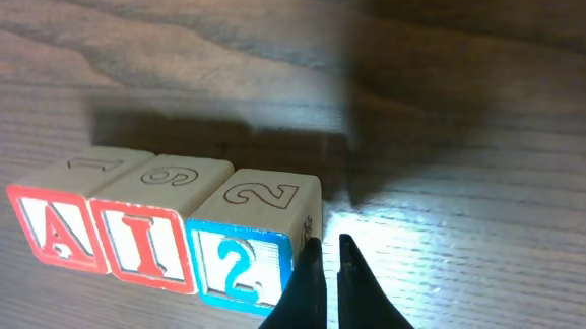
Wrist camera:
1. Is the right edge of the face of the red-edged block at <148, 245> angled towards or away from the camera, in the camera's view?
towards
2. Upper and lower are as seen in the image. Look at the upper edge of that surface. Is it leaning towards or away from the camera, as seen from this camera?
towards
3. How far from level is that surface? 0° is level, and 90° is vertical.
2 degrees
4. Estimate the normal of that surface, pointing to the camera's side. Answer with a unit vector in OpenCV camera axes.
x=-0.29, y=0.40, z=-0.87
